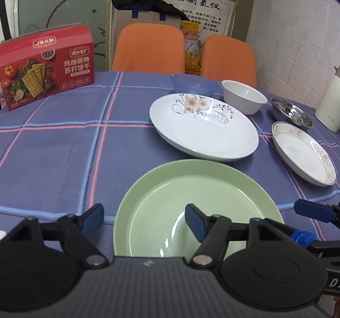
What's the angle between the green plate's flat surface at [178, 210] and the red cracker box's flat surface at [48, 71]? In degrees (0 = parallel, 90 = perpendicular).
85°
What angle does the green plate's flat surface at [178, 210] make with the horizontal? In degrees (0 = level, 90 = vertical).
3°
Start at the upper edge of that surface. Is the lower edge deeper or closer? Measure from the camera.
Closer
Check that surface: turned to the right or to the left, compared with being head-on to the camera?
Right
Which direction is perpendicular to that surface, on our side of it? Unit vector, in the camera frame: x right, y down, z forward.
[0.17, -0.67, -0.72]
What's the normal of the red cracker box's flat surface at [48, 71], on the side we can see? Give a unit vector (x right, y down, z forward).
[0.65, 0.57, -0.50]
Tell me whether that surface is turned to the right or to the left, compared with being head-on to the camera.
Right
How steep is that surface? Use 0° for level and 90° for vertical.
88°
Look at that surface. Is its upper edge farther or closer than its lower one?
Closer
